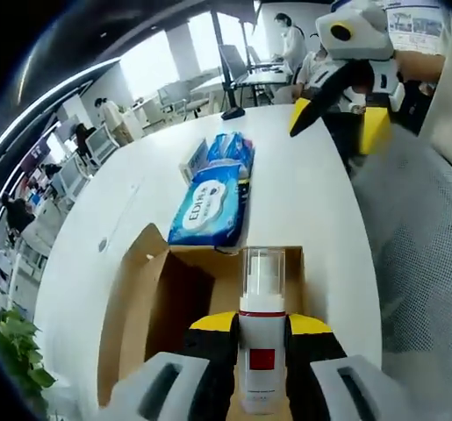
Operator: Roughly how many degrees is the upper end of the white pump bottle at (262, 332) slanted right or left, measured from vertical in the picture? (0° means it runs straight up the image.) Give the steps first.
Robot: Ends: upper (265, 248); lower (259, 413)
Result: right by 2 degrees
